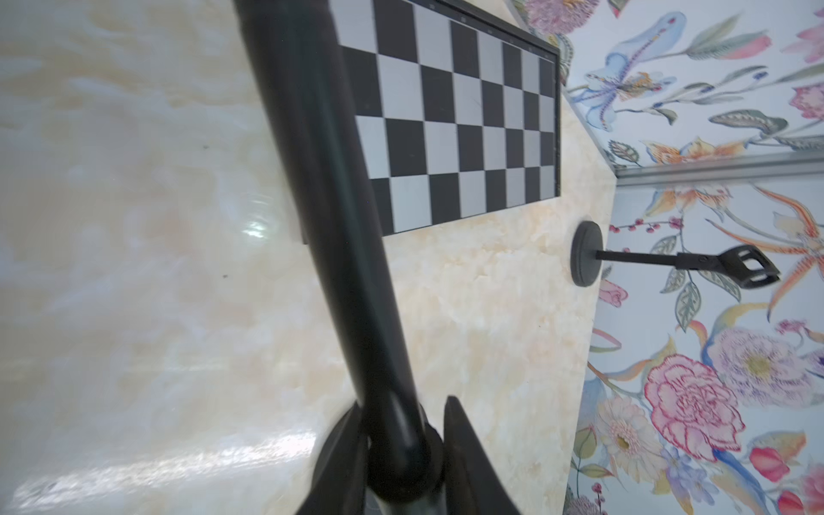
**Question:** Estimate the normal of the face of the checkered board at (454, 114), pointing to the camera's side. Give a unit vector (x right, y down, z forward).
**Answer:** [0.67, 0.12, -0.73]

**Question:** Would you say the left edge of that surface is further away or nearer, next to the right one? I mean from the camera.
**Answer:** Nearer

